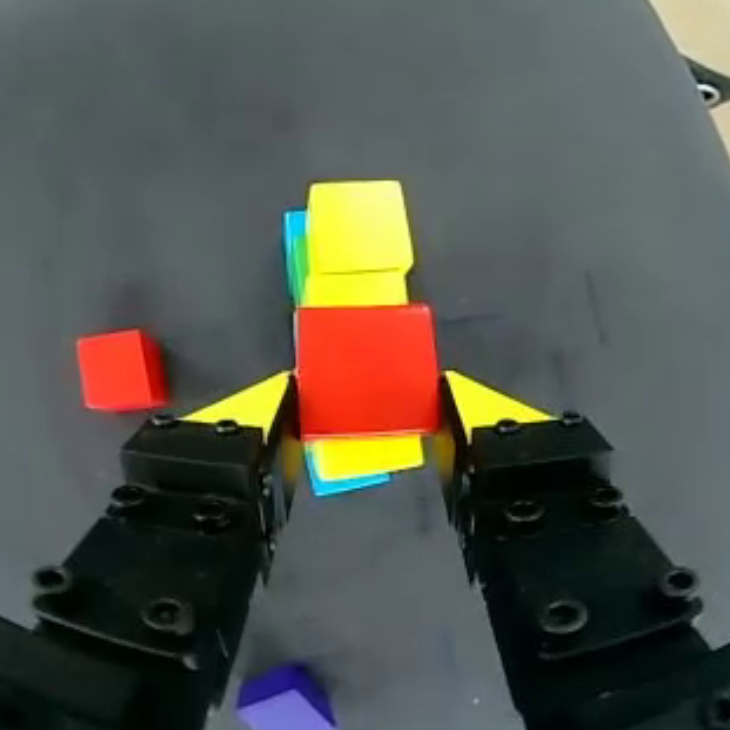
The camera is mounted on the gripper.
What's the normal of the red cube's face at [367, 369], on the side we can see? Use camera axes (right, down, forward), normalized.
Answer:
[0.03, -0.25, -0.97]
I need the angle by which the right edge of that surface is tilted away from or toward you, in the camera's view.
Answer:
2° away from me
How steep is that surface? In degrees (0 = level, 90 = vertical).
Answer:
9°
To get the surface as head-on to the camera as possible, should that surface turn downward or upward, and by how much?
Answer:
Turn it 14° downward
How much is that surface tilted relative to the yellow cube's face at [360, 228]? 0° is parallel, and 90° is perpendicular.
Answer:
9°
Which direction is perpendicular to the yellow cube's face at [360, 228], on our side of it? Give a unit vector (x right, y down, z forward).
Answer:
[0.12, -0.12, -0.98]
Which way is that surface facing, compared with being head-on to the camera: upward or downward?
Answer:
Upward
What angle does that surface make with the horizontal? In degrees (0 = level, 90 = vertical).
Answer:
1°
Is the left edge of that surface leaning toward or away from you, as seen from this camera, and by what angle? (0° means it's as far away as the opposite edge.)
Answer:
7° toward me
